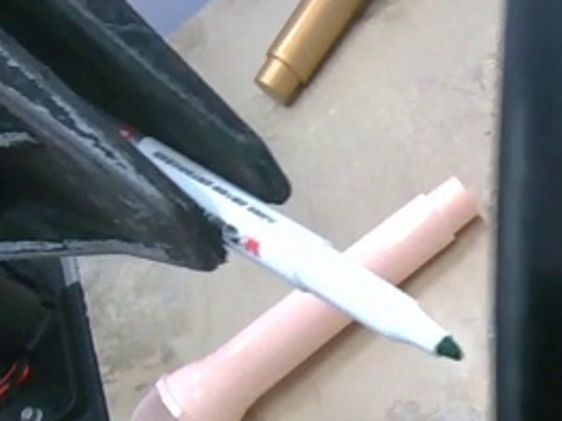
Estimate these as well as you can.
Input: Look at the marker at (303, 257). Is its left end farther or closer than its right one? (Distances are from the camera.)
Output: farther
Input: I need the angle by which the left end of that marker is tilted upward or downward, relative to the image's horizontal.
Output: upward by 34 degrees
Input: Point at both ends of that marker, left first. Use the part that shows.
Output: (120, 133) and (458, 361)
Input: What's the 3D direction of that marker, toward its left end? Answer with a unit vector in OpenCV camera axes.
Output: (-0.70, -0.44, 0.56)
